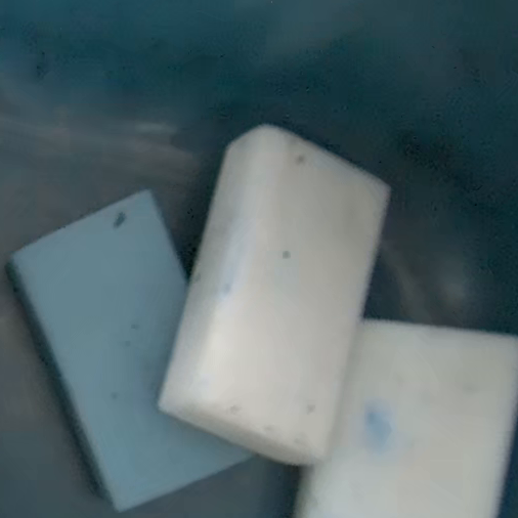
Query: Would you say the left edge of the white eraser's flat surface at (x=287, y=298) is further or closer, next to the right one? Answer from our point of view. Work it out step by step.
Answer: Normal (right, down, forward): x=0.63, y=-0.11, z=-0.77
Result: Closer.
